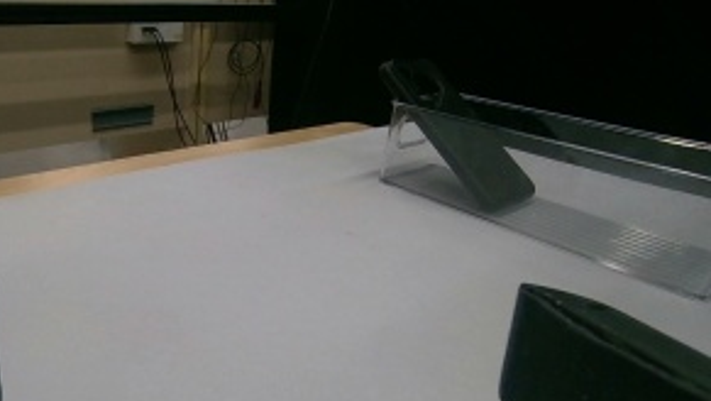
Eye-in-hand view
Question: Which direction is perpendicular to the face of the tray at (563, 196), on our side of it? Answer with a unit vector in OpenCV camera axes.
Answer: (-0.62, 0.20, -0.76)

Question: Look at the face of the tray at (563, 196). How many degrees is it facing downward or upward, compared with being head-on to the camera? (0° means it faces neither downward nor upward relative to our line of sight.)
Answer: Downward by 12°.

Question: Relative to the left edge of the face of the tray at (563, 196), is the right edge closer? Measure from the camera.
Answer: Yes.

